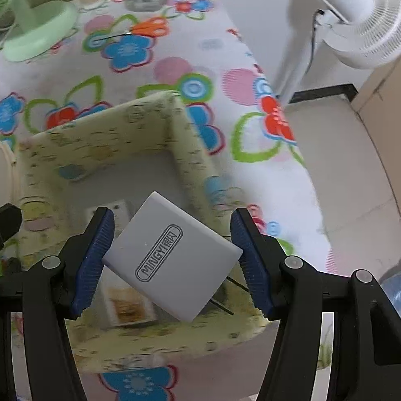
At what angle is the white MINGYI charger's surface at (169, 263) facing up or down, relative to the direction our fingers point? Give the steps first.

Normal (right, down, forward): (0.02, -0.14, -0.99)
Fingers: (-0.11, -0.45, 0.89)
Result: Up by 35 deg

